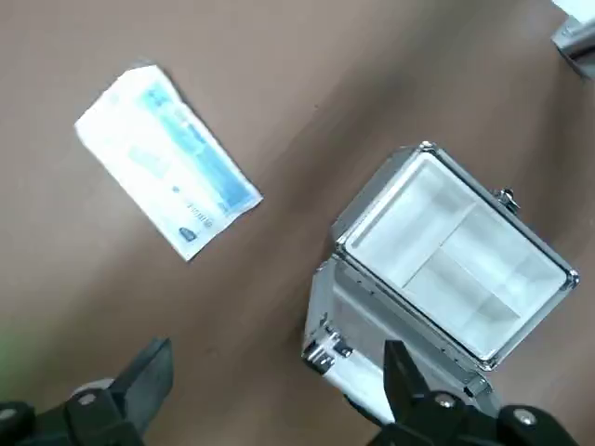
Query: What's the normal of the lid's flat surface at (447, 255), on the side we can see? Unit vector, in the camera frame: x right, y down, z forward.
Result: (0.00, 0.15, -0.99)
